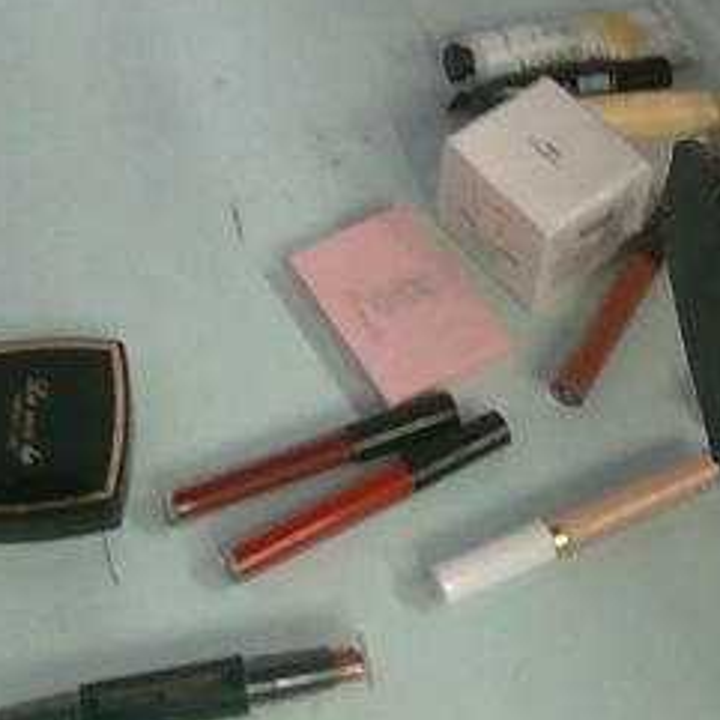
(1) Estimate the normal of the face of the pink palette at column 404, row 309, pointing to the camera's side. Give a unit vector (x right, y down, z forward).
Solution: (0.01, -0.52, -0.85)
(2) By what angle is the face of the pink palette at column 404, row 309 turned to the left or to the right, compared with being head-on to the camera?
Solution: Right by 2°.
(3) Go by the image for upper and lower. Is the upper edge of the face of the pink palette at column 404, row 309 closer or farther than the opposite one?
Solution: Farther.
